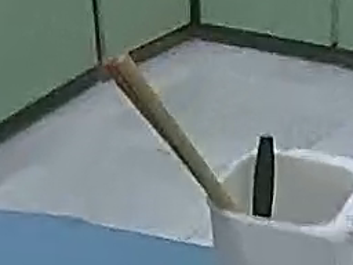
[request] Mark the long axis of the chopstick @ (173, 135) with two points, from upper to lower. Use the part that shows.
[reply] (111, 56) and (234, 214)
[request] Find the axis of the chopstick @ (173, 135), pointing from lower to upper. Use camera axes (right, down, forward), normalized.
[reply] [-0.52, -0.68, -0.51]
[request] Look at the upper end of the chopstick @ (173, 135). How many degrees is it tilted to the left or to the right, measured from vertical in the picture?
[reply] left by 38 degrees
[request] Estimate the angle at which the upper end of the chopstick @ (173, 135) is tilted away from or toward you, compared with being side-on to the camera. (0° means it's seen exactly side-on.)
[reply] toward by 31 degrees
